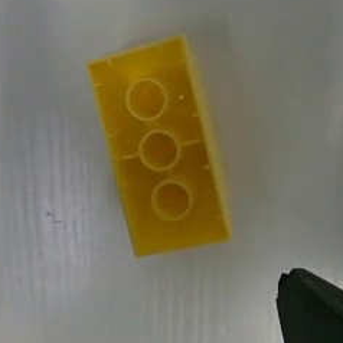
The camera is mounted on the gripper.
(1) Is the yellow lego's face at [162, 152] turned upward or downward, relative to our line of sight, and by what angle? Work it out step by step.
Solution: Normal (right, down, forward): (-0.19, 0.14, -0.97)
Result: Downward by 6°.
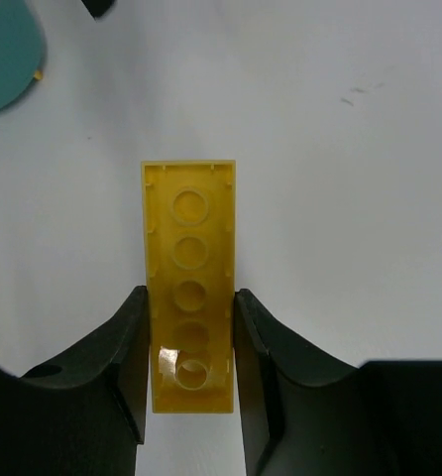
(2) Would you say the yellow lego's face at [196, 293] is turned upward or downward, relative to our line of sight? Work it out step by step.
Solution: Normal (right, down, forward): (0.06, 0.18, -0.98)
Result: Downward.
